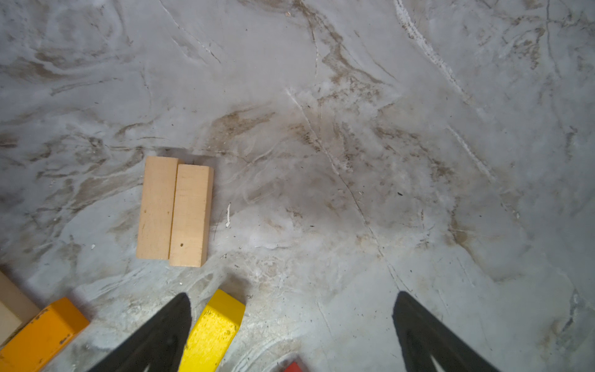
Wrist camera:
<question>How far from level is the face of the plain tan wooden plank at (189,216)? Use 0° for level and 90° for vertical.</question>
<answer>0°.</answer>
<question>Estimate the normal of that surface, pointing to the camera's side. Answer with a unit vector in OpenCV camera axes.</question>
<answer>(0.10, -0.05, -0.99)</answer>
